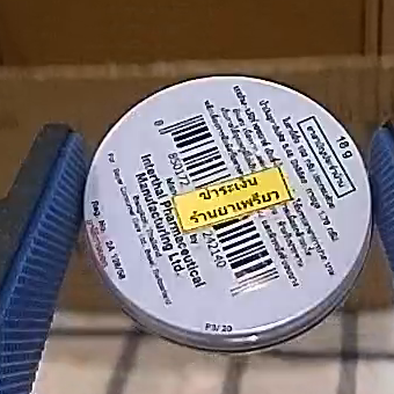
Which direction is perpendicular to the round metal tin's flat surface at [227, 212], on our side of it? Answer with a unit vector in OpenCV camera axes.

(-0.07, -0.40, -0.91)

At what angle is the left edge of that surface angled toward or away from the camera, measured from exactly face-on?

Away from the camera by 2 degrees

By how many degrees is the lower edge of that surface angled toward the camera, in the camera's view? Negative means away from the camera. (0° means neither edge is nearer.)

22

